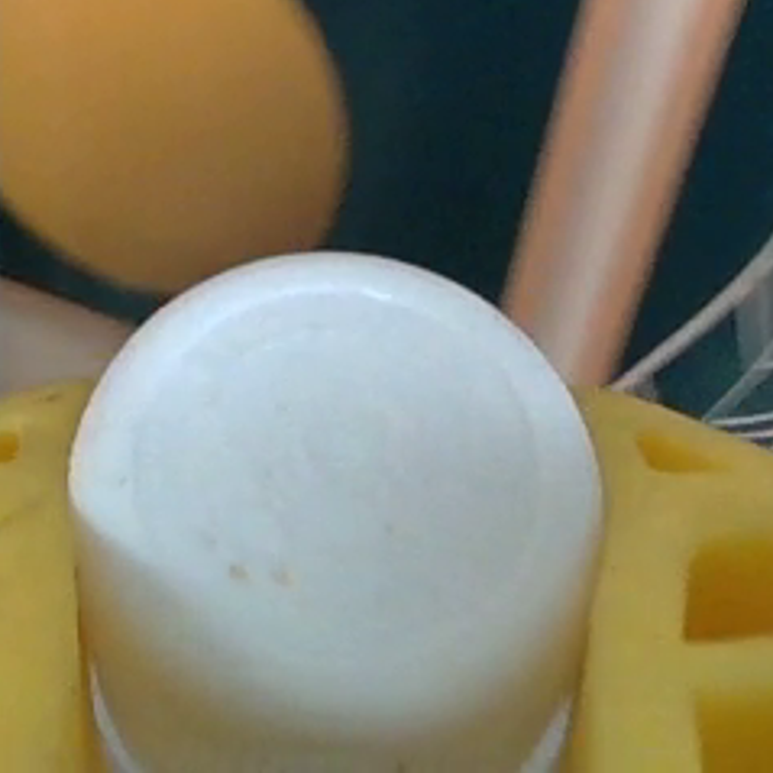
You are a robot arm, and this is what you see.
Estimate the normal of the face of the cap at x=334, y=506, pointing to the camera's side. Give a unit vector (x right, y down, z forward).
x=0.05, y=-0.54, z=-0.84
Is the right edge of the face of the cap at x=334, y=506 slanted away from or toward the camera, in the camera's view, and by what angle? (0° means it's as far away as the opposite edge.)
Away by 1°
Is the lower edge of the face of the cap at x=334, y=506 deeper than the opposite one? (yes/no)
No
